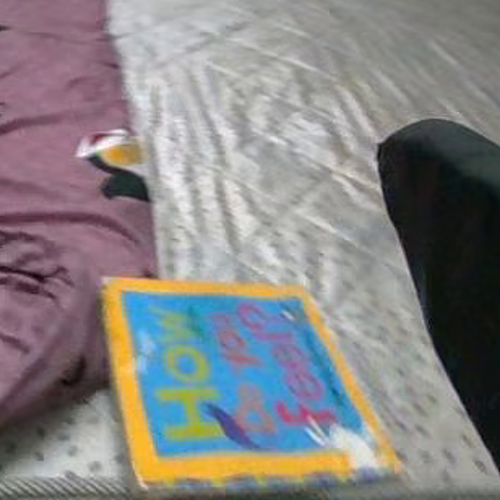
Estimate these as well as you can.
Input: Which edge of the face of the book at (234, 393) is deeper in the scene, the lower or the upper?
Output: Upper.
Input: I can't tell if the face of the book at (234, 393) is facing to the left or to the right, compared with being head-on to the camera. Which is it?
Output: Right.
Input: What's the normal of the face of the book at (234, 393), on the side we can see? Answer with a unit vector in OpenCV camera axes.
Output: (0.34, -0.73, -0.60)
